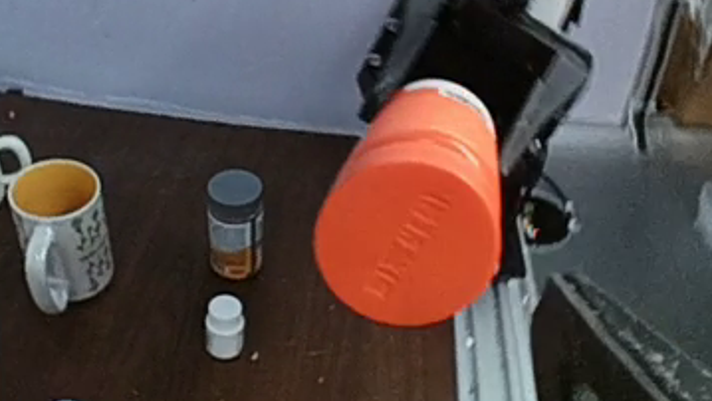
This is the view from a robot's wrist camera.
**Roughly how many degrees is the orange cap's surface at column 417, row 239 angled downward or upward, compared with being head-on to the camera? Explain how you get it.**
Normal (right, down, forward): (-0.13, 0.41, -0.90)
Result: down by 28 deg

